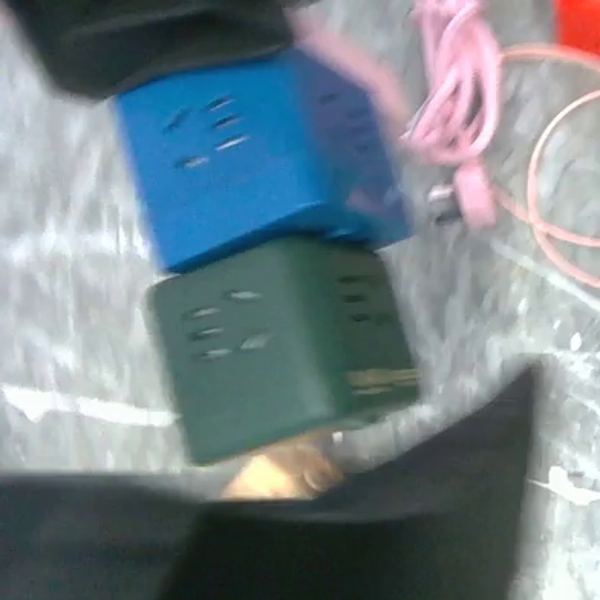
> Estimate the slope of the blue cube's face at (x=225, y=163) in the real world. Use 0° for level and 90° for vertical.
16 degrees
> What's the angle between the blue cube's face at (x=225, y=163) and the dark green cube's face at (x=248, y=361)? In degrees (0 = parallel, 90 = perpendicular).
4 degrees
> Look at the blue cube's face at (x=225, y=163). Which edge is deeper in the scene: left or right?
Left
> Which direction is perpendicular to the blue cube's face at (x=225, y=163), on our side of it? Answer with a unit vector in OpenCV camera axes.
x=-0.56, y=-0.02, z=-0.83
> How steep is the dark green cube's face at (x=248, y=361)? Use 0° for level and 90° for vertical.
13 degrees
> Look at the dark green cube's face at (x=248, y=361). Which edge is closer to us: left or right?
Right
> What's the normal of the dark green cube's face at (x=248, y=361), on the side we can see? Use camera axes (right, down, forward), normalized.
x=-0.53, y=-0.07, z=-0.84
